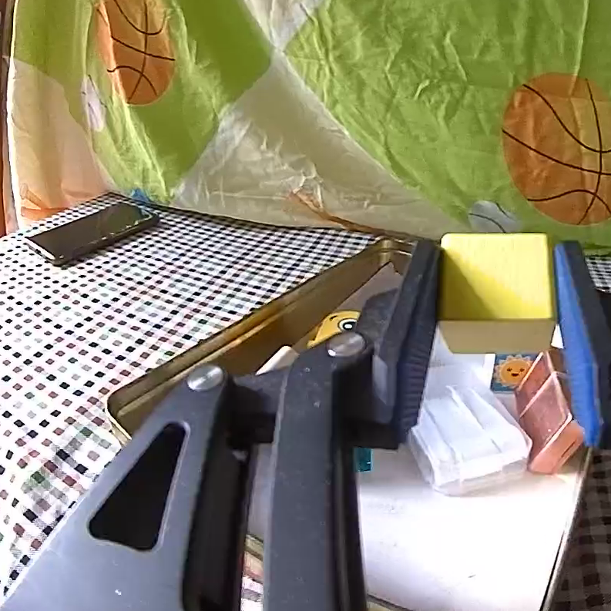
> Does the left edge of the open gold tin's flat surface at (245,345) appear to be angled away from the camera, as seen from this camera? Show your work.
Normal (right, down, forward): [0.79, 0.24, -0.56]
Result: No.
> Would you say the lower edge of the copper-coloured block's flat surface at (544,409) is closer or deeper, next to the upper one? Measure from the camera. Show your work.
Normal (right, down, forward): [-0.90, -0.44, 0.09]
Result: Closer.
